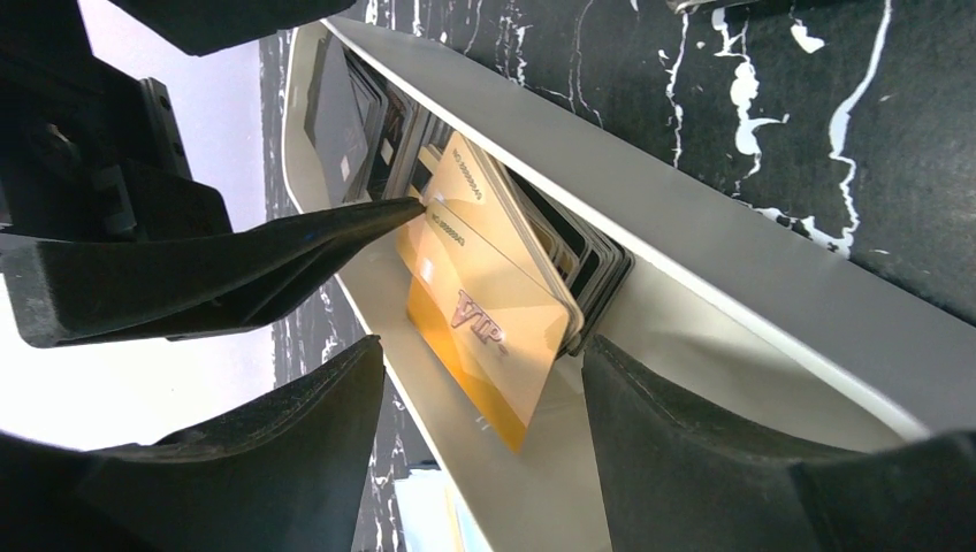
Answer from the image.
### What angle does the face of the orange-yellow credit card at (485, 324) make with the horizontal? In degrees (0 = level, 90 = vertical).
1°

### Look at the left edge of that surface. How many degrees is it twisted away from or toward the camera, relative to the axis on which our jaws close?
away by 54°

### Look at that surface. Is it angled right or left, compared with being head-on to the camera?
left

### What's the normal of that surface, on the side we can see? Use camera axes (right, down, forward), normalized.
(-0.80, 0.03, -0.59)

